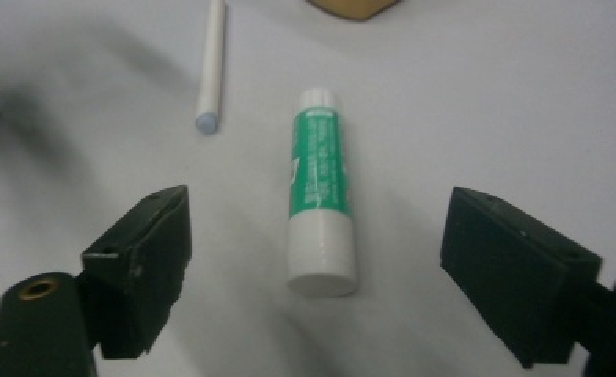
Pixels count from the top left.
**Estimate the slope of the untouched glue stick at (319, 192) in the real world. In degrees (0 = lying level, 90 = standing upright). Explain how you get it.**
Ends: upper (318, 88); lower (320, 297)
Axis, lower to upper (right, down, forward): (0.01, -0.83, 0.56)
Up: (-0.05, -0.57, -0.82)
Result: 0 degrees

